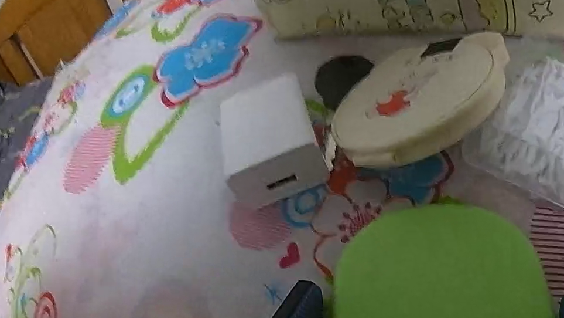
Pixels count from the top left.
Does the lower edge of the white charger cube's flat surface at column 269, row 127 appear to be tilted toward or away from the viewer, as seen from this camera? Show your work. Normal (right, down, forward): [-0.35, -0.59, -0.73]
Result: Toward
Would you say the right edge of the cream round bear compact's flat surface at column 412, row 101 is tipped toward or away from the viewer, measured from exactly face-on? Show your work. Normal (right, down, forward): [-0.61, -0.68, -0.41]
Result: Toward
